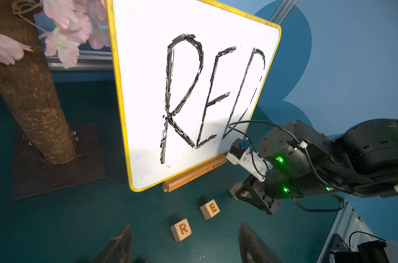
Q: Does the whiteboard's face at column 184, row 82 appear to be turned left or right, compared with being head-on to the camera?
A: Right
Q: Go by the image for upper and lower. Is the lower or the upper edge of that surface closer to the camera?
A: Upper
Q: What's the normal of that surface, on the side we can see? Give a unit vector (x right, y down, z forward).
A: x=0.65, y=0.46, z=-0.60
